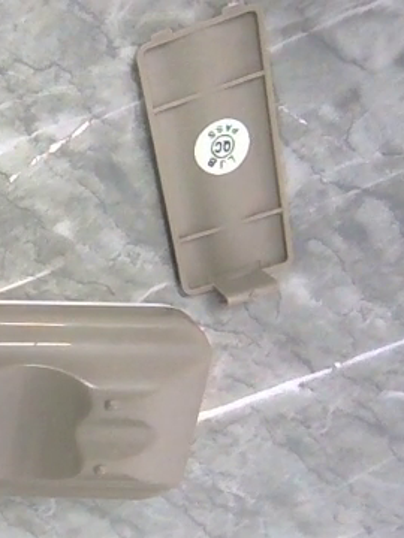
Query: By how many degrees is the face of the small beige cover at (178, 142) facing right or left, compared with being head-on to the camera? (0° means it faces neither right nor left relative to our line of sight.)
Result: 19° right
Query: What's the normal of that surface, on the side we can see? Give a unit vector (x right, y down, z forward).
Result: x=0.34, y=0.28, z=-0.90
